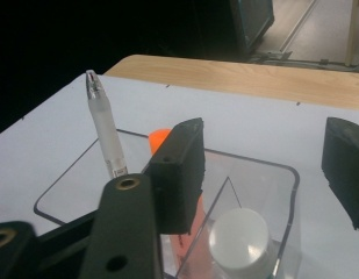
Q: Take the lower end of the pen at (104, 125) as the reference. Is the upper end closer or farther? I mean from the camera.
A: Closer.
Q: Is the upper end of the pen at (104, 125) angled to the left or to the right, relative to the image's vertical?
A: Left.
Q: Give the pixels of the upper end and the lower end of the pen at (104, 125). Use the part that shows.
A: (89, 70) and (119, 176)
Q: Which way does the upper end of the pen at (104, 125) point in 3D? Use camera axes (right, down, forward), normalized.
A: [-0.17, -0.94, -0.29]
